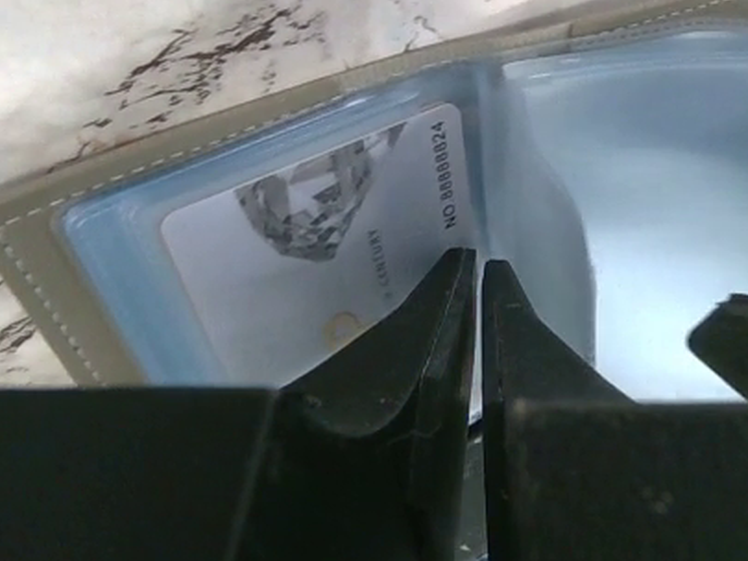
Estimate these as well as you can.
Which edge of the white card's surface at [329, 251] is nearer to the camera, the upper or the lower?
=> The upper edge
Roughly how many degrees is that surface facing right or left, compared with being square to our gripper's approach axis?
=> Right by 33°
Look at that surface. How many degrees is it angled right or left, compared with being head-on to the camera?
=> Right by 20°
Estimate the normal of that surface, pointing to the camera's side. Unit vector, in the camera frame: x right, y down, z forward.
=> [0.36, 0.47, -0.81]
